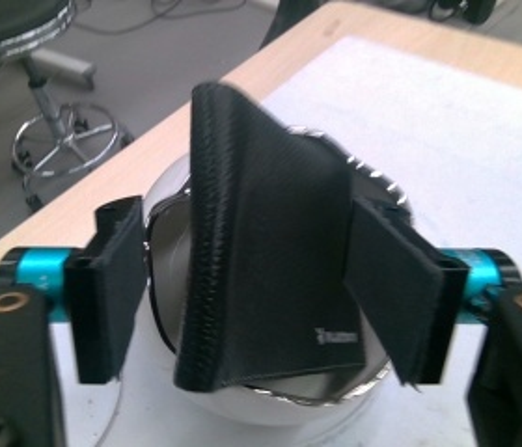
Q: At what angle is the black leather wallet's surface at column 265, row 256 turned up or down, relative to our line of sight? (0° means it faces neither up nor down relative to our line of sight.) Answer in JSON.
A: {"direction": "up", "degrees": 3}
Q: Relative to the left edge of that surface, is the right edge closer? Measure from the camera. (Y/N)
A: N
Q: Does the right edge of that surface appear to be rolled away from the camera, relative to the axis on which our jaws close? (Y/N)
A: Y
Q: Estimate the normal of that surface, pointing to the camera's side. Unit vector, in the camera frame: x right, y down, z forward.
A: (0.78, -0.08, -0.62)
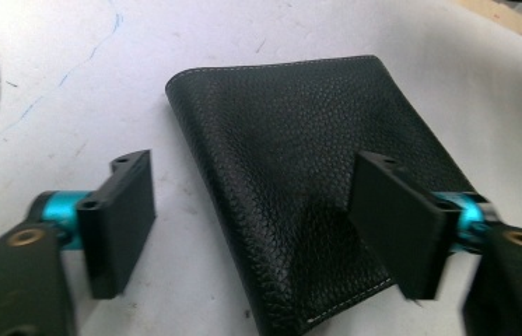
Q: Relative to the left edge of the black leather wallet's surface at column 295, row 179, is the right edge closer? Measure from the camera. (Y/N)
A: N
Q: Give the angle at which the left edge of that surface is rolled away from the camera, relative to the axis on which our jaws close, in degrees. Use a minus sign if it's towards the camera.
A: -13
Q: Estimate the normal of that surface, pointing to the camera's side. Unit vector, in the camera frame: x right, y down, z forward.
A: (0.33, -0.49, -0.81)
